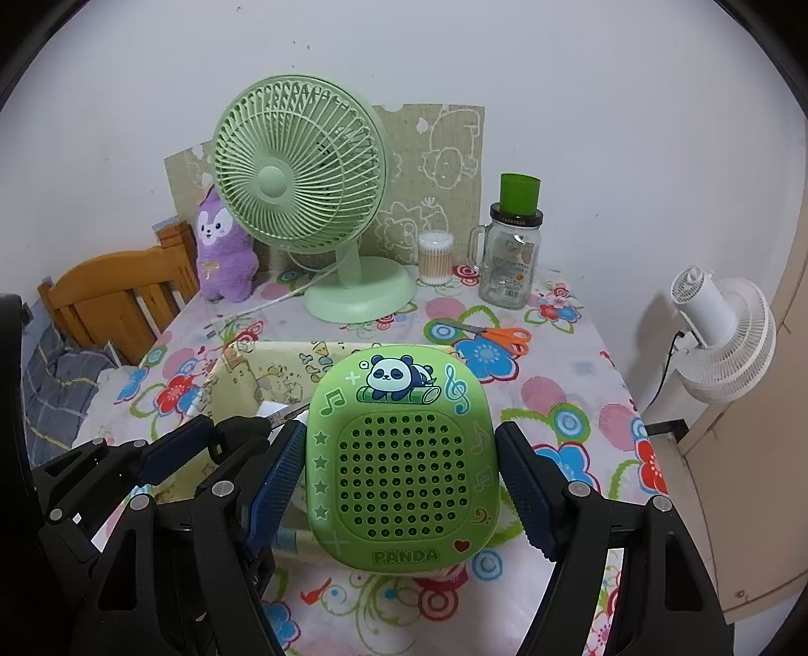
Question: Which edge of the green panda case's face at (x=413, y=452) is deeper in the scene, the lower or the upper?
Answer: Upper

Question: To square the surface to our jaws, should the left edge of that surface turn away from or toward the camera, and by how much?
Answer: Turn it away from the camera by 1 deg

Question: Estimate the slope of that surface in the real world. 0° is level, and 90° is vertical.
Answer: 18 deg

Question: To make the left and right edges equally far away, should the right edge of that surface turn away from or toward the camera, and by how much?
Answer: Turn it toward the camera by 3 deg

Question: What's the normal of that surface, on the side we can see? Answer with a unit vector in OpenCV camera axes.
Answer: (0.02, -0.55, -0.83)

